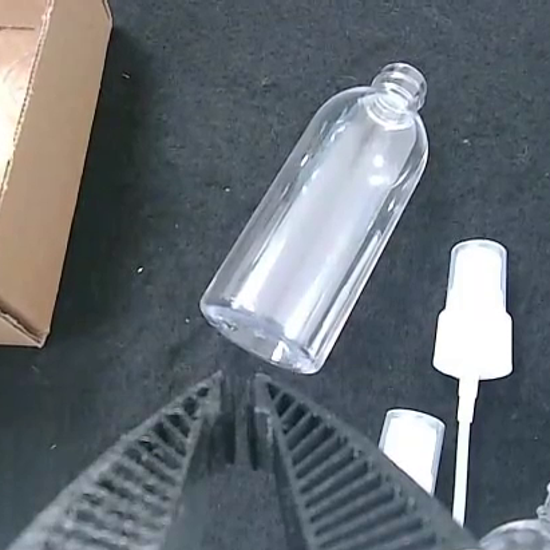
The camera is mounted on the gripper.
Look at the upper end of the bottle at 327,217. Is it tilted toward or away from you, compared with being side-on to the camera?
Away
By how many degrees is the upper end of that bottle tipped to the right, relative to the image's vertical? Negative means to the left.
29
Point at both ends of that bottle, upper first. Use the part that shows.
412,67 and 250,352
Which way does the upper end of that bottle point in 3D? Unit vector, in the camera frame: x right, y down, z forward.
(0.46, -0.80, 0.38)
